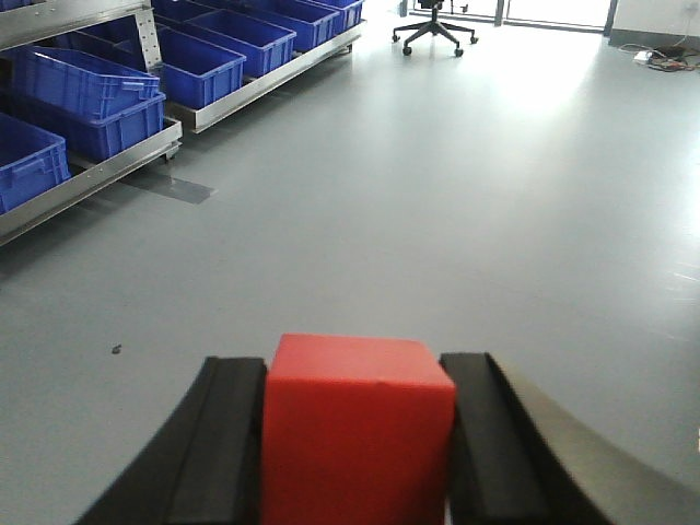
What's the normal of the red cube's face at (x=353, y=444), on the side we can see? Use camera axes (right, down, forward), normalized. [0.08, 0.27, -0.96]
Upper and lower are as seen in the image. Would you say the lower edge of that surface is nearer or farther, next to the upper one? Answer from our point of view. farther
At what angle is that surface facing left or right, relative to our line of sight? right by 6°
